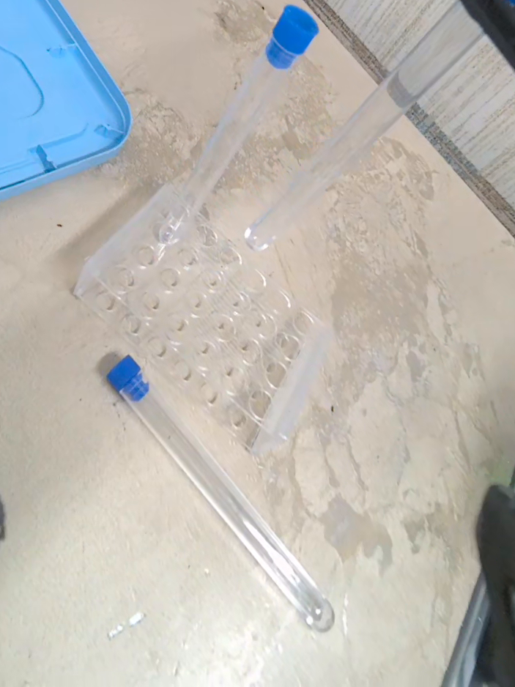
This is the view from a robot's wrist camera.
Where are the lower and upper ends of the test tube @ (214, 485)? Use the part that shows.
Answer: (332, 625) and (114, 367)
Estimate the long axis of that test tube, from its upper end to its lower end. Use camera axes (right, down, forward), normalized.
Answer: x=0.68, y=0.72, z=0.12
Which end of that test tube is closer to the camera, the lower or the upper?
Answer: the upper end
